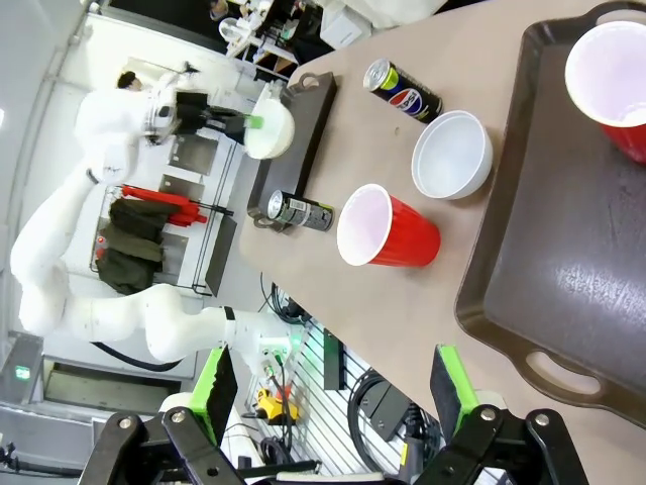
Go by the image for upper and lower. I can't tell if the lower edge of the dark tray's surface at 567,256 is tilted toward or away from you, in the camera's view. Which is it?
Toward me

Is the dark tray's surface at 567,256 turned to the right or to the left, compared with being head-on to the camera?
To the left

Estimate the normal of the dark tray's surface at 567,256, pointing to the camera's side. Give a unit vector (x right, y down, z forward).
[-0.83, -0.20, -0.51]

